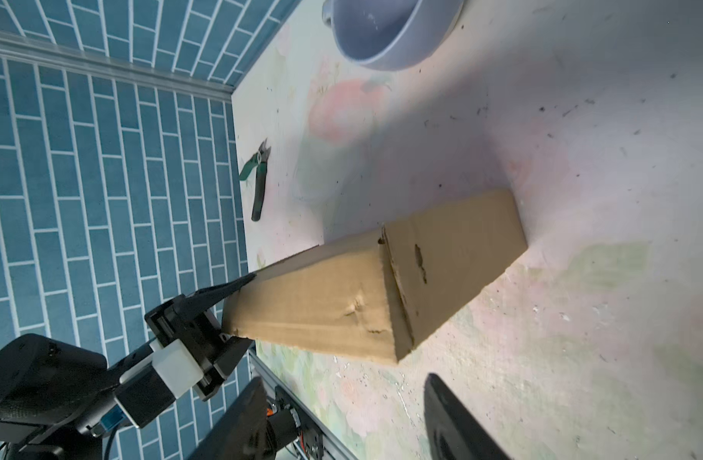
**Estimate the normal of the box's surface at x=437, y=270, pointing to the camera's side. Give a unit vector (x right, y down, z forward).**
x=0.64, y=-0.22, z=-0.74

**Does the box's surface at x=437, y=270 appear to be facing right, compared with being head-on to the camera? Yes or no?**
Yes.

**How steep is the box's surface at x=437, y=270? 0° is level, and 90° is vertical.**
90 deg.

